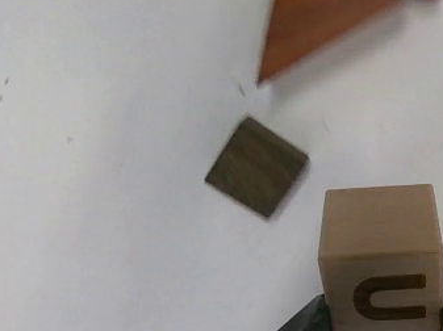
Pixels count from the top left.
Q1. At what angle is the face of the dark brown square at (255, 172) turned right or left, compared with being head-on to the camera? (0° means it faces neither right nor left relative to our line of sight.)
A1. Left by 11°

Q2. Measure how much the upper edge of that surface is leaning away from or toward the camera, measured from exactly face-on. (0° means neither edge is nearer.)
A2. Toward the camera by 18°

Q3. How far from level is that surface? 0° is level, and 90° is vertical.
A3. 1°

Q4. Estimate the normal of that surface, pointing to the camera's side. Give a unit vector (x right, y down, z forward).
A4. [-0.23, 0.29, -0.93]

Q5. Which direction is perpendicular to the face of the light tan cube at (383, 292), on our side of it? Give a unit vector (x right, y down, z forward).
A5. [-0.25, 0.42, -0.87]

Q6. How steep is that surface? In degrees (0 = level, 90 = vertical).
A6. 9°

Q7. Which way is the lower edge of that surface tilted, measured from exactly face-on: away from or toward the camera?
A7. Away from the camera

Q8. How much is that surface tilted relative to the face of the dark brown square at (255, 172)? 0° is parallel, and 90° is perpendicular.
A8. 8°

